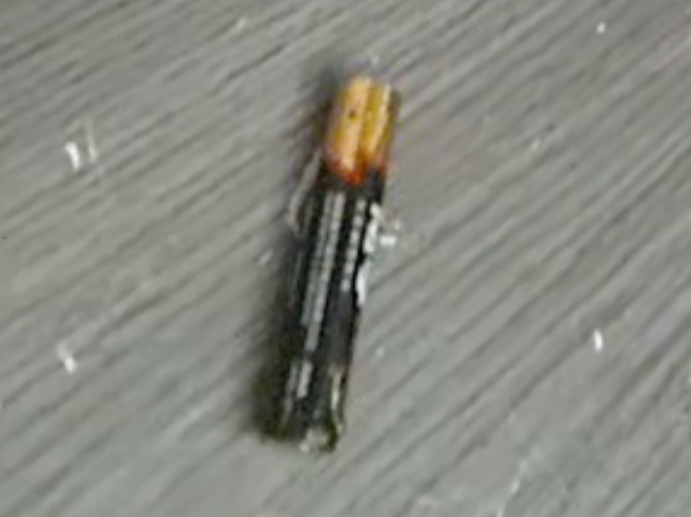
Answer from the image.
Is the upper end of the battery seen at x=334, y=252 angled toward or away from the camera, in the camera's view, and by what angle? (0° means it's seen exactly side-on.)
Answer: Away by 6 deg
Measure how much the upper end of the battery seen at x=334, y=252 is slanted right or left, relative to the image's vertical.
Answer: Right by 11 deg
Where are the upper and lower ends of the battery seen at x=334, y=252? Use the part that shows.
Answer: x=370, y=75 and x=296, y=446
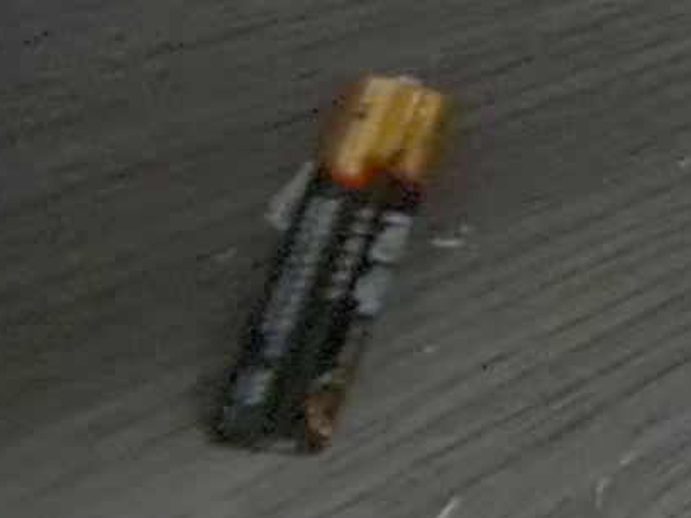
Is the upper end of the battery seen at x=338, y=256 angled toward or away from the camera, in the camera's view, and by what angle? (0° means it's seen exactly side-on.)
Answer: Away by 5 deg
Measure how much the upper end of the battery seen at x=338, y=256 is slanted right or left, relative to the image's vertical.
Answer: Right by 21 deg
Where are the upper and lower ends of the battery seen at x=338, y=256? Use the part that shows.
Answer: x=405, y=77 and x=265, y=448
